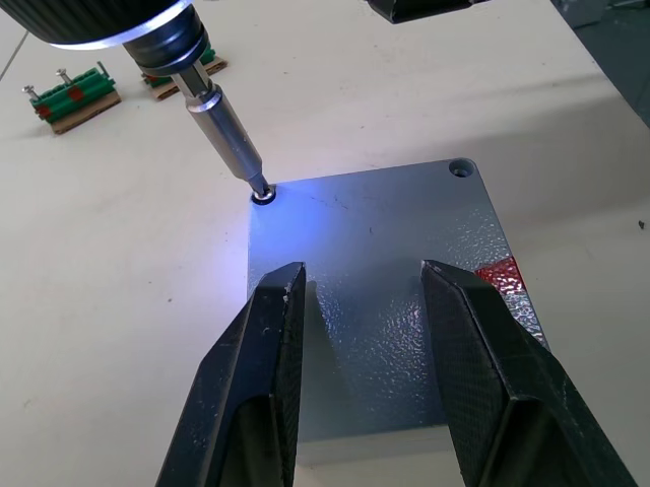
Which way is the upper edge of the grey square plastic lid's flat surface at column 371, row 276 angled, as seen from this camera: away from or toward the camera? Away from the camera.
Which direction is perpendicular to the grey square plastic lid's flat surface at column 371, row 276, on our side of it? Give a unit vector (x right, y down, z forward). [-0.11, -0.52, -0.85]
